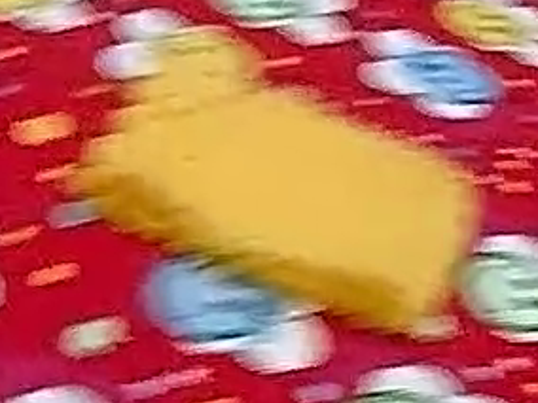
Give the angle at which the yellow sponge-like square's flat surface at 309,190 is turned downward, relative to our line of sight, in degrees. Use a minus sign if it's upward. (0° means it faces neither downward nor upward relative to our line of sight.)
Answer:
-48
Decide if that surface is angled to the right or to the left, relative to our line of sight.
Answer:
right
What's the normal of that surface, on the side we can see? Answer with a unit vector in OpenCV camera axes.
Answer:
(0.24, -0.71, -0.66)
